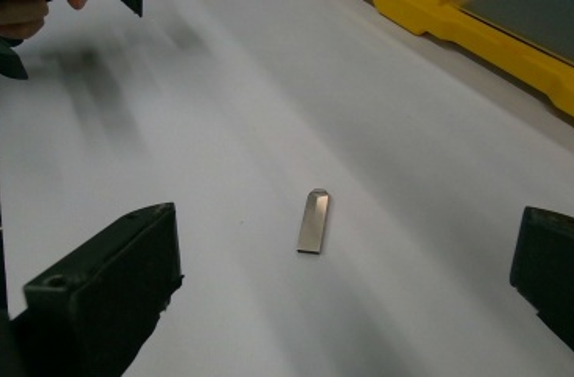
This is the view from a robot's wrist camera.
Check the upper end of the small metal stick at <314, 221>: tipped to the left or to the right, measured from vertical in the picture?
Right

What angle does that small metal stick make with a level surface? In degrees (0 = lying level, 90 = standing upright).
1°

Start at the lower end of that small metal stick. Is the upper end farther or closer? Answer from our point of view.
Farther

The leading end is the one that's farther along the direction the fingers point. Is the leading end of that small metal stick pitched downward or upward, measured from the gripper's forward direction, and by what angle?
Up by 39°

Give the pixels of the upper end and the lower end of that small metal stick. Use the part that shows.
<320, 188> and <308, 254>

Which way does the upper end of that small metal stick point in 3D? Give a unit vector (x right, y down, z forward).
[0.20, -0.82, 0.53]

